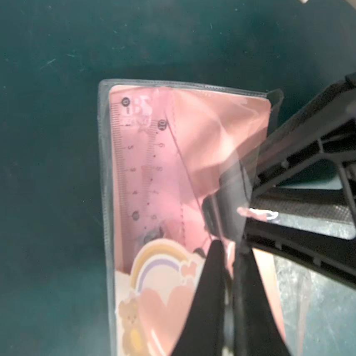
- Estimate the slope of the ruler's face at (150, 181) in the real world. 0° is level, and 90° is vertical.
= 29 degrees.
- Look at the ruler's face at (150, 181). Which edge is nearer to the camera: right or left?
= The right edge.
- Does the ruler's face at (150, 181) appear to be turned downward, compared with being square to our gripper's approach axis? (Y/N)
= N
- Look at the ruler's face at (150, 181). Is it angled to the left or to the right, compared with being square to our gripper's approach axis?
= To the left.
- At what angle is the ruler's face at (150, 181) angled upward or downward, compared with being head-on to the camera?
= Downward by 6 degrees.
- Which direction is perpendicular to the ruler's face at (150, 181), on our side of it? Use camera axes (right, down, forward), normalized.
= (-0.46, 0.09, -0.89)
